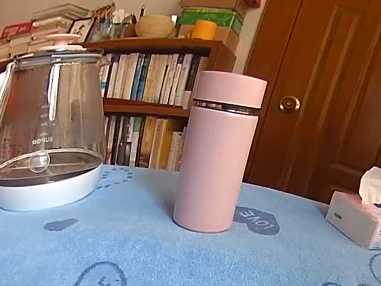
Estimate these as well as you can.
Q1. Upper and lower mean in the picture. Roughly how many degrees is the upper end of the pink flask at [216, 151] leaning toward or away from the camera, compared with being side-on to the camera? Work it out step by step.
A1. Ends: upper [233, 72]; lower [202, 233]
Axis, lower to upper (right, down, forward): (0.13, -0.98, -0.16)
Result: 11 degrees toward the camera.

